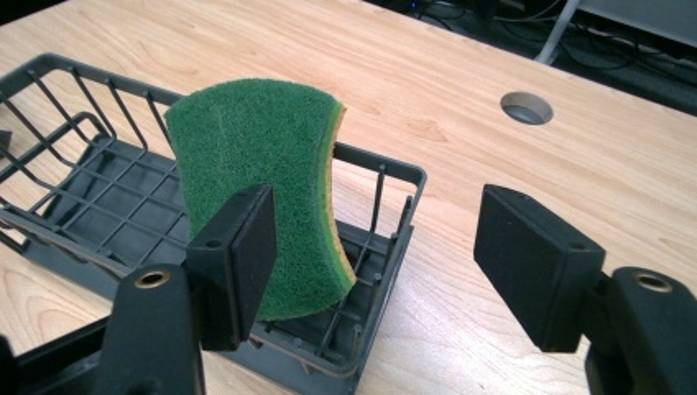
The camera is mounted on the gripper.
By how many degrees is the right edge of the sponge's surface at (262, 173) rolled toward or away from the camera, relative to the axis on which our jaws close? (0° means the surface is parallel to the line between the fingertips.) 12° toward
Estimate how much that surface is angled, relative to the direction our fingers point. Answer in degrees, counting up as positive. 15
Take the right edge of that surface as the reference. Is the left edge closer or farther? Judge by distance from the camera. farther
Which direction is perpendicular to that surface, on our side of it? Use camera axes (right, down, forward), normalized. (-0.20, 0.04, -0.98)
